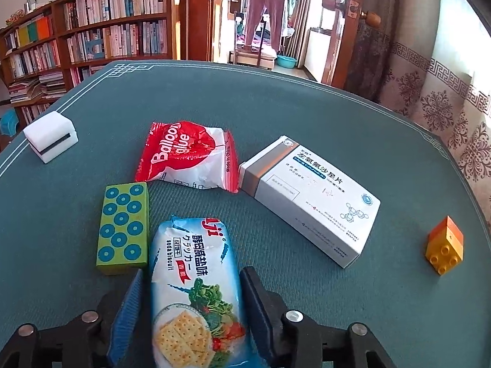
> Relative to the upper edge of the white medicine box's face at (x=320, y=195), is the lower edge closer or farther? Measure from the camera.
Closer
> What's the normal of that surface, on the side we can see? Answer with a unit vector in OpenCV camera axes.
(0.16, -0.68, -0.71)
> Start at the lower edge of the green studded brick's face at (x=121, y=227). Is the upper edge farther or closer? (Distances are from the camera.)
Farther
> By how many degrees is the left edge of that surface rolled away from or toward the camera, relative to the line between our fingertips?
0 deg
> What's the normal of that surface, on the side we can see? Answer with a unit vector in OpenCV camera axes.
(0.18, -0.69, -0.70)
